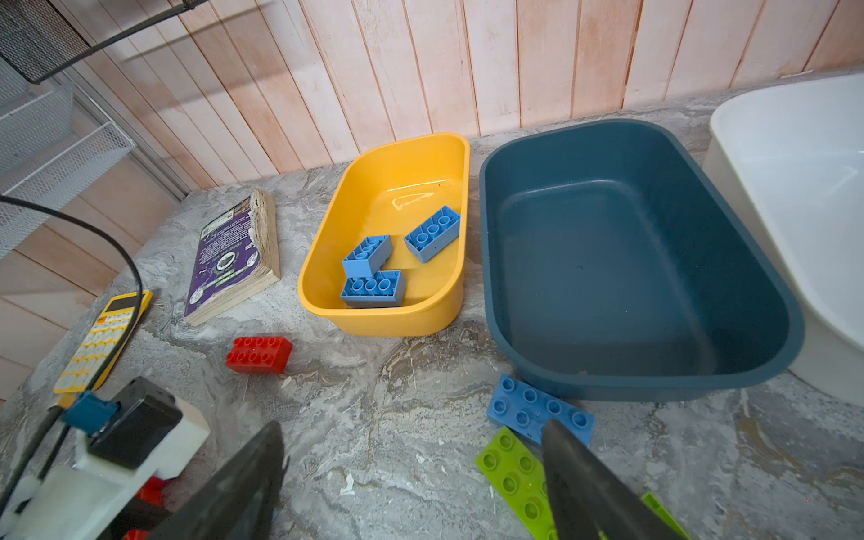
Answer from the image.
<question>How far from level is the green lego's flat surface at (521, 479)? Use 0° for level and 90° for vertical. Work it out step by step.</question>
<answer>Normal (right, down, forward): [-0.28, -0.60, -0.75]
Up: [-0.26, -0.60, -0.76]
Result: 2°</answer>
